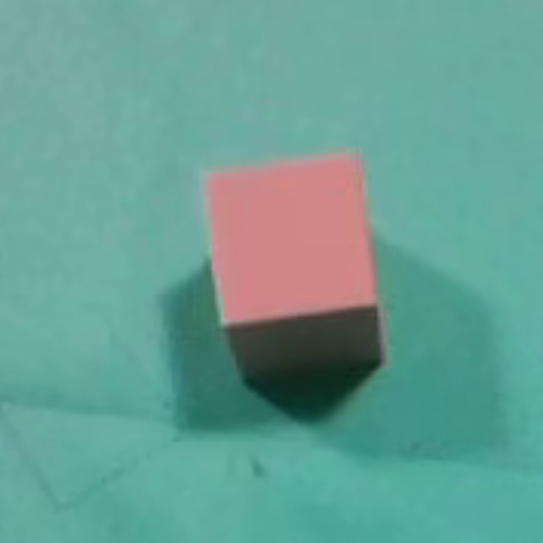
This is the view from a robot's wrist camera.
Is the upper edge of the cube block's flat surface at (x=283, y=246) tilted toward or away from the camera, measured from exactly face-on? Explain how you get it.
Normal (right, down, forward): x=-0.14, y=-0.41, z=-0.90
Result: Away.
